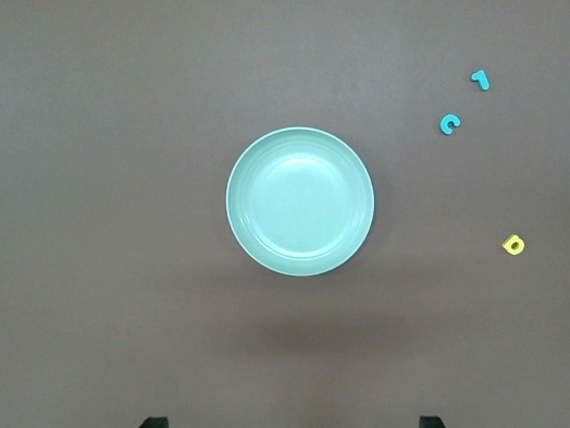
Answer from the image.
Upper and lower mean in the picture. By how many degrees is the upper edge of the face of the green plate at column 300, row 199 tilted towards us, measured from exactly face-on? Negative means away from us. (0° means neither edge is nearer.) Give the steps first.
Normal (right, down, forward): x=-0.10, y=0.10, z=-0.99
Result: 4
